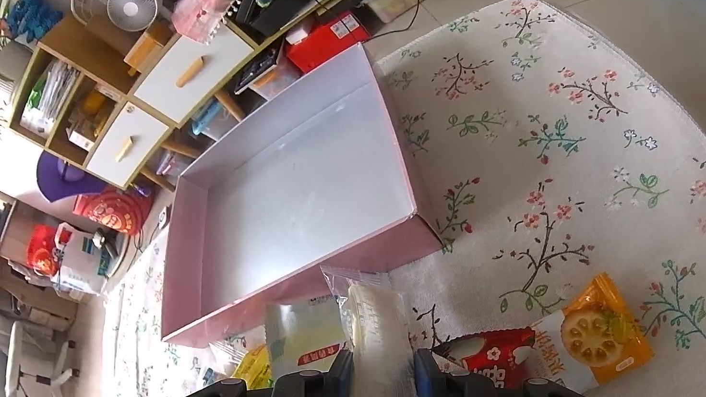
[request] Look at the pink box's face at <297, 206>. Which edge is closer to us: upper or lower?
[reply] Lower
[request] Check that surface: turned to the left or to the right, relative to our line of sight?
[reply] Left
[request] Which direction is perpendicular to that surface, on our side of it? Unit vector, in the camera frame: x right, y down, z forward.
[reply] [-0.53, -0.45, -0.72]
